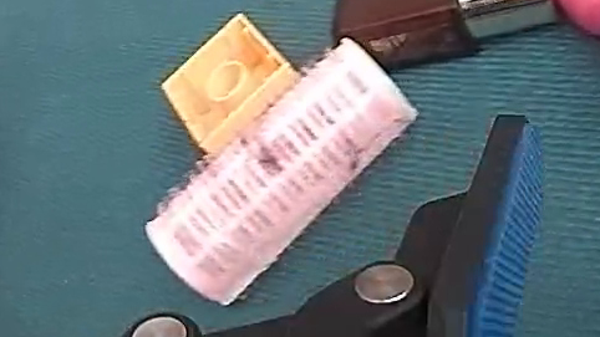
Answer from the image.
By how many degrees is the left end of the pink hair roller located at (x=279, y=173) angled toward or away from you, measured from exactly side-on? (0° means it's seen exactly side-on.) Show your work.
Ends: left (x=176, y=276); right (x=385, y=71)
Axis, right to left (right, down, forward): x=-0.72, y=0.69, z=0.04
Result: 4 deg away
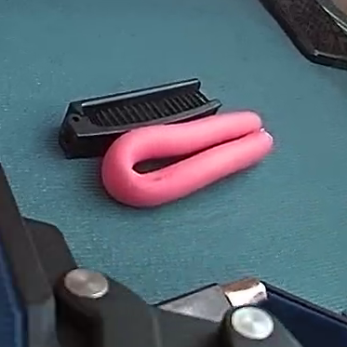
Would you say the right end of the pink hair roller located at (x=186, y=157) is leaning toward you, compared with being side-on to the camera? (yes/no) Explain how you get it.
Ends: right (x=270, y=130); left (x=102, y=181)
Axis, left to right (right, down, forward): x=0.75, y=-0.20, z=0.63
Result: no
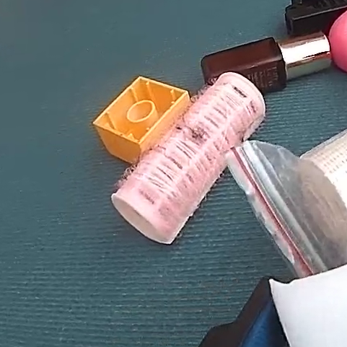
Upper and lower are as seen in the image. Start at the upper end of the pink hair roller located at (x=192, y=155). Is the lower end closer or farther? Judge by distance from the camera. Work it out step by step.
Ends: lower (x=138, y=230); upper (x=251, y=83)
Axis, upper to lower (right, down, forward): x=-0.58, y=0.73, z=-0.37
Result: closer
